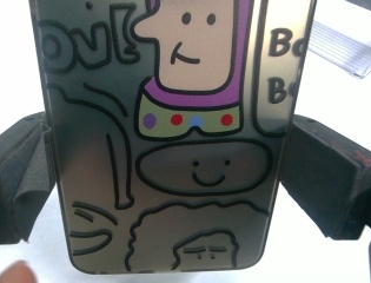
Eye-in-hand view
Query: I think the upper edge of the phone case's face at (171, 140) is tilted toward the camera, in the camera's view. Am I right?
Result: yes
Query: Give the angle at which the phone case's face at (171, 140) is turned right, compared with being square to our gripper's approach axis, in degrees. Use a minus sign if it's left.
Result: 3
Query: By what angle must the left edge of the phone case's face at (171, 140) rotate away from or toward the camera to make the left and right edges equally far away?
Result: turn it 7 deg away from the camera
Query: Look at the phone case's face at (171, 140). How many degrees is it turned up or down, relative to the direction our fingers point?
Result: 5 deg down
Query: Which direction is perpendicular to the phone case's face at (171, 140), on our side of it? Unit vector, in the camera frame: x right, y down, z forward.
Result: (0.17, 0.39, -0.91)
